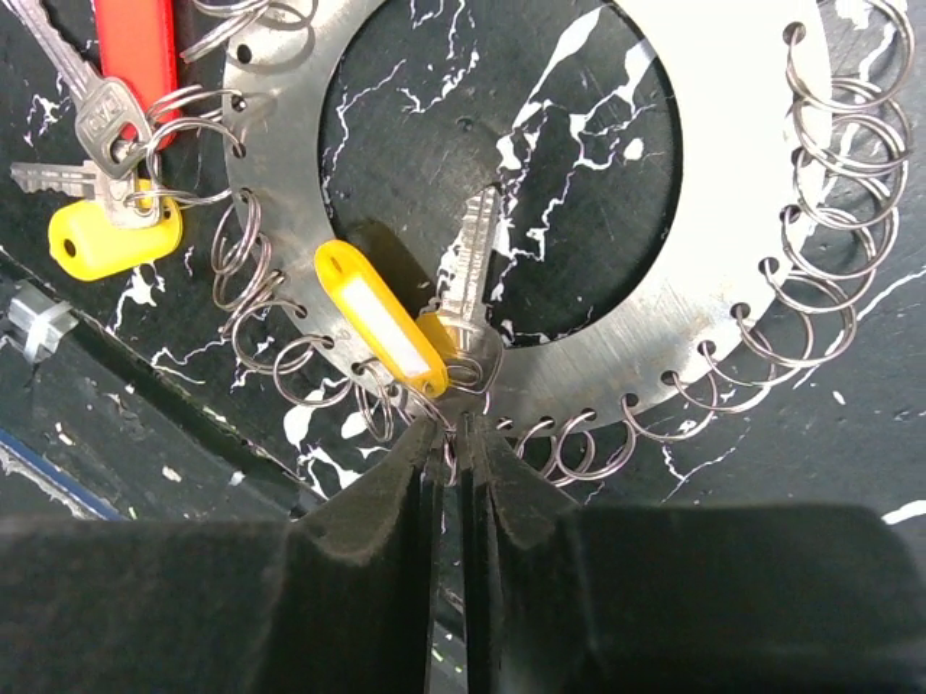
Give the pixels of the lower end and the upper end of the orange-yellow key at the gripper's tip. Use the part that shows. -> (441, 394) and (322, 245)
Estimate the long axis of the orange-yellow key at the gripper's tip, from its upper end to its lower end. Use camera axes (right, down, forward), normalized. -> [0.59, 0.77, 0.22]
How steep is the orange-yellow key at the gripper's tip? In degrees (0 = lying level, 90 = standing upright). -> 0°
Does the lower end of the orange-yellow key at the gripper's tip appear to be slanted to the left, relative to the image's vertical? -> nope
